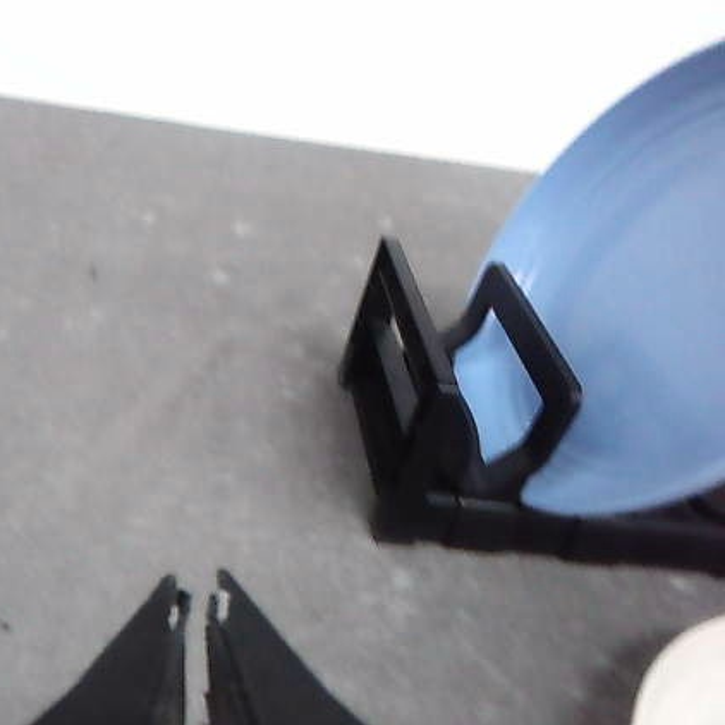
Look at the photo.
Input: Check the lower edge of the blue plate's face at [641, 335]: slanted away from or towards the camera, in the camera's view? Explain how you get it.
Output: Normal (right, down, forward): [-0.80, -0.41, -0.44]
Result: towards
